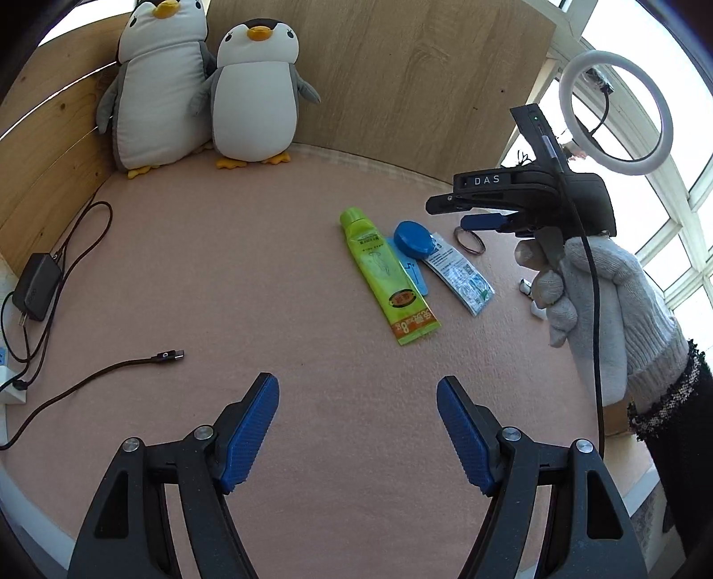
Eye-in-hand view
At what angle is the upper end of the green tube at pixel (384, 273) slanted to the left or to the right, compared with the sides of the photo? 30° left
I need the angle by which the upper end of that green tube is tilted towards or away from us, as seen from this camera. 21° away
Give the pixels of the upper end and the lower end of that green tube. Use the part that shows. (347, 209) and (420, 337)
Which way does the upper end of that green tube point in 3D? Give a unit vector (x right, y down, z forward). [-0.43, -0.84, 0.33]
